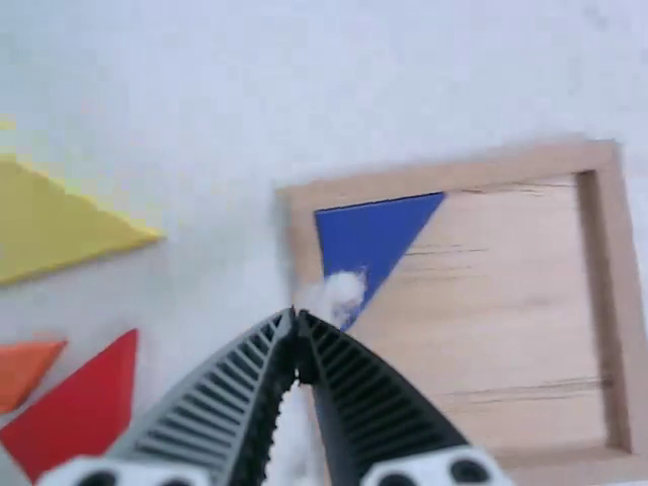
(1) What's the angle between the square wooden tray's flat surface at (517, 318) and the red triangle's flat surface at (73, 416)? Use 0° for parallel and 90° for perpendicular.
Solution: 5°
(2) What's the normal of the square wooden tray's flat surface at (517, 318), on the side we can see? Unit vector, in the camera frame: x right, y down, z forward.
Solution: [-0.05, 0.01, -1.00]
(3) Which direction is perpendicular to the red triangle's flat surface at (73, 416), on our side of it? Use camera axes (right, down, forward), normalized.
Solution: [-0.07, -0.08, -0.99]
